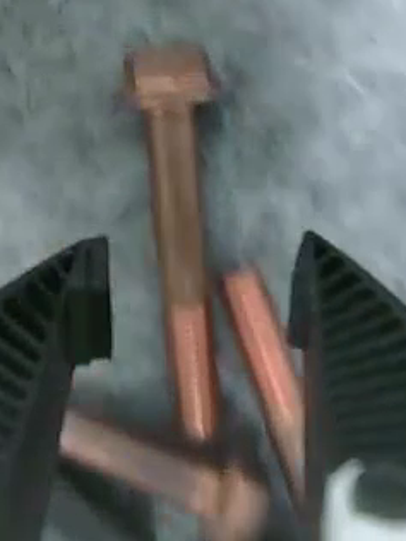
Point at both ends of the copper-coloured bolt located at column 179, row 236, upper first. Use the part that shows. column 159, row 46 and column 201, row 440
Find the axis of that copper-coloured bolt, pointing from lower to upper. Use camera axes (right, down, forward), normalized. (-0.09, -0.95, -0.28)
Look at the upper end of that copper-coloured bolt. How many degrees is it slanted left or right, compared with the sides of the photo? left by 6 degrees
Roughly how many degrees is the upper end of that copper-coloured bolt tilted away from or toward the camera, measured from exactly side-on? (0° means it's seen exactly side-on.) toward by 15 degrees
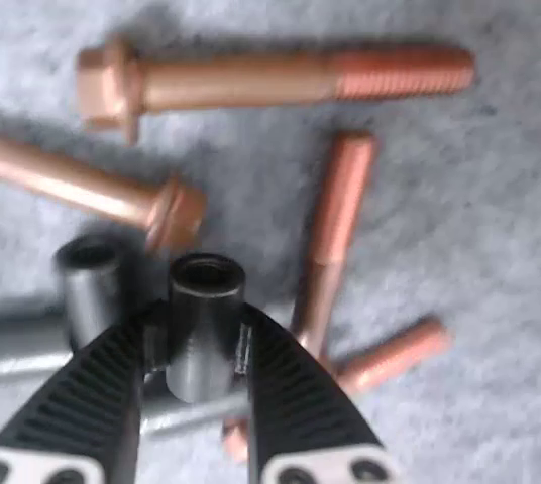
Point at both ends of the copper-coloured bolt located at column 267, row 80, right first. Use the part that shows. column 474, row 67 and column 77, row 91
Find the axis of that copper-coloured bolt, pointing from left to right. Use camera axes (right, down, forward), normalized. (0.98, -0.10, 0.19)
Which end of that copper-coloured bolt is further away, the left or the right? right
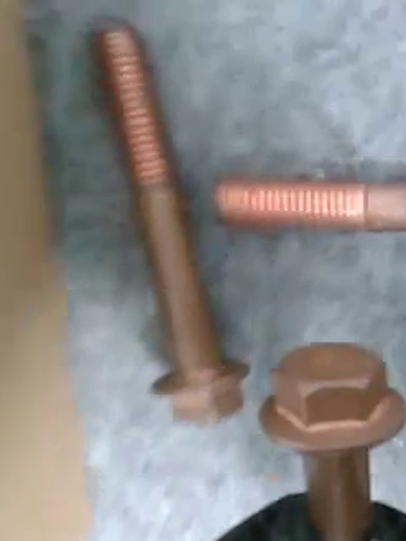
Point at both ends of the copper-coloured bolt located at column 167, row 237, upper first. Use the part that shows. column 116, row 24 and column 212, row 422
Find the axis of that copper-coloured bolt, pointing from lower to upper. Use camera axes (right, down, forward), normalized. (-0.20, -0.97, -0.10)
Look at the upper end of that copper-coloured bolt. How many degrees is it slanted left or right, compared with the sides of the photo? left by 14 degrees
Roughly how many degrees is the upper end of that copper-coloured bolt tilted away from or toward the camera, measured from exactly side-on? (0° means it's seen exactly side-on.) toward by 3 degrees
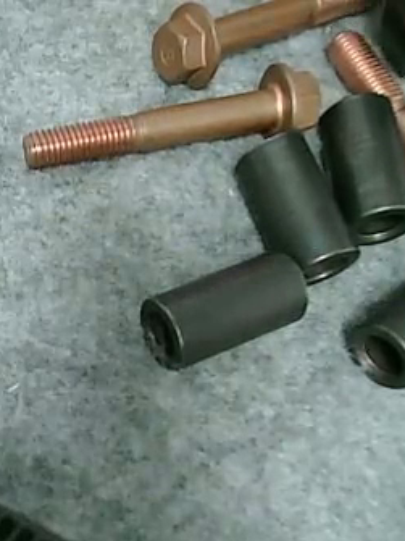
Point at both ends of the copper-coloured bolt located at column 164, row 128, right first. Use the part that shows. column 319, row 98 and column 24, row 155
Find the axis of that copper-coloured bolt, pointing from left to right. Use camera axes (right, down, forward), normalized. (0.93, -0.17, 0.32)
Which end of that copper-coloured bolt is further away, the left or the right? right
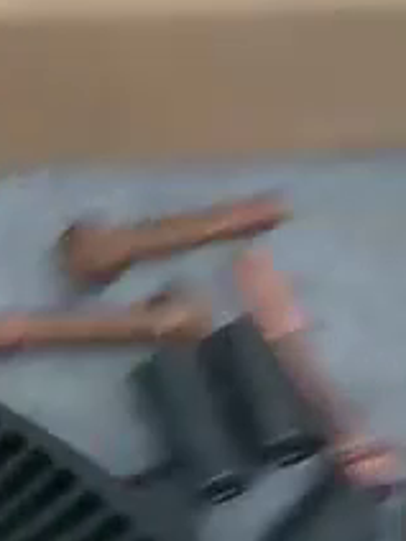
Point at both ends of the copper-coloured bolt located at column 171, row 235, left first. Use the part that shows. column 59, row 261 and column 287, row 208
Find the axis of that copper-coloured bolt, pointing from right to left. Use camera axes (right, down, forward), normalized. (-0.74, 0.20, -0.65)
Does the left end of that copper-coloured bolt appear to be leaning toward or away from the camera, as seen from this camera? toward
